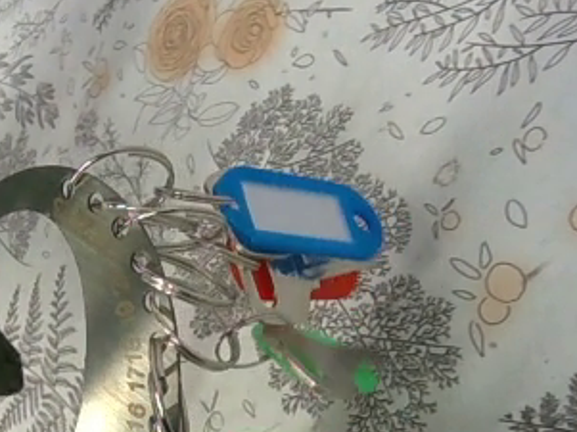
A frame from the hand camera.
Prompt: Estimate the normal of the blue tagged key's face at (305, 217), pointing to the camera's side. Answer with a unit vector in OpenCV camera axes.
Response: (0.58, -0.60, -0.55)

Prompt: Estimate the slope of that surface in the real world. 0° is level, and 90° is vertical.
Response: 78 degrees.

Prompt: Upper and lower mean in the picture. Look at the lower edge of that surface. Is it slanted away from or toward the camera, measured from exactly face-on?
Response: Toward the camera.

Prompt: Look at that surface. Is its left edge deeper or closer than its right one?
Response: Closer.

